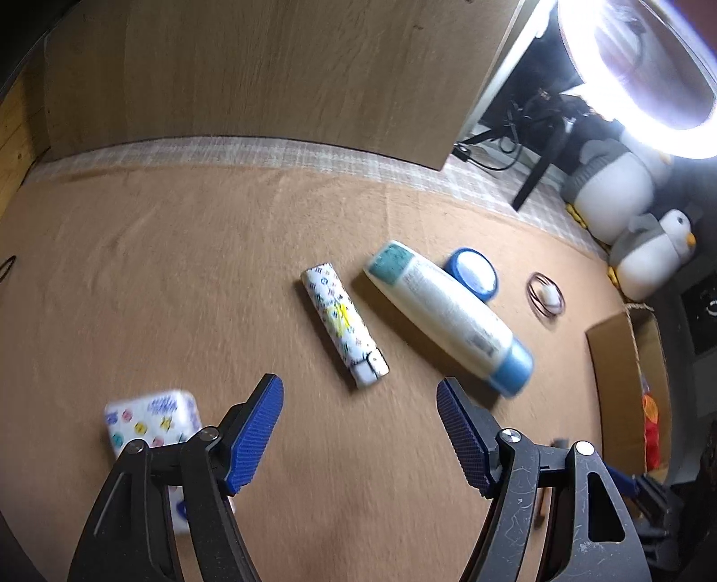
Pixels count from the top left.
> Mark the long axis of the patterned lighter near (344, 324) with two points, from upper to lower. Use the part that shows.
(314, 265) and (375, 383)
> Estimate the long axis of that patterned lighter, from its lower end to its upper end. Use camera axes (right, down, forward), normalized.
[-0.46, -0.84, 0.30]
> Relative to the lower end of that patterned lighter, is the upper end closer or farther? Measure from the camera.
Farther.
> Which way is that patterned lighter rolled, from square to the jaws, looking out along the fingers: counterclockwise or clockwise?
CCW.
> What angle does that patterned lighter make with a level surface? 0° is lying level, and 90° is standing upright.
0°.
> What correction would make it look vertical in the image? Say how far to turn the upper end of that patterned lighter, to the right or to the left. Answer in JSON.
{"turn": "right", "degrees": 27}
